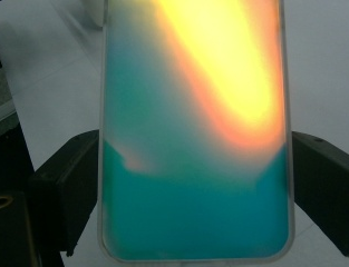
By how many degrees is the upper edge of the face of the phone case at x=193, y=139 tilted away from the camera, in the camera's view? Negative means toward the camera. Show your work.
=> Normal (right, down, forward): x=0.00, y=-0.09, z=-1.00
Result: 4
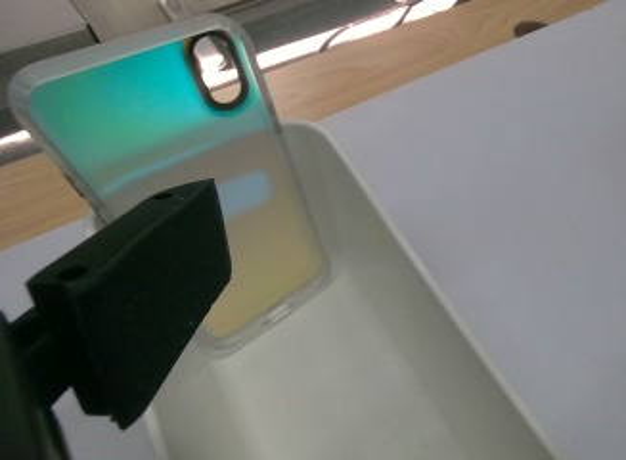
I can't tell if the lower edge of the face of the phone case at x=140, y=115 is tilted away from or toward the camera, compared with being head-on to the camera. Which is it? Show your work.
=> Normal (right, down, forward): x=0.55, y=0.58, z=-0.60
Result: away from the camera
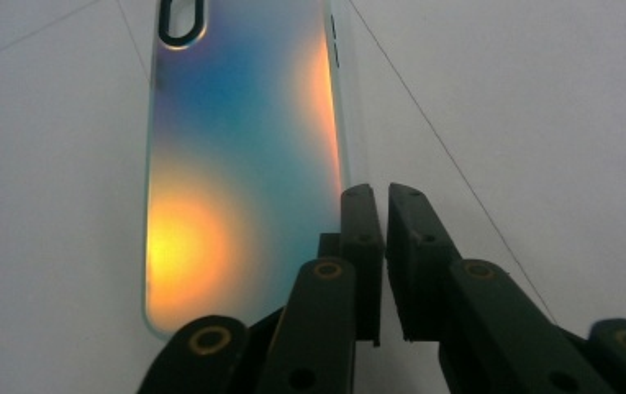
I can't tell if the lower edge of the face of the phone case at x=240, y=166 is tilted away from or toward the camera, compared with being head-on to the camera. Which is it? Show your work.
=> Normal (right, down, forward): x=-0.21, y=-0.23, z=-0.95
Result: toward the camera
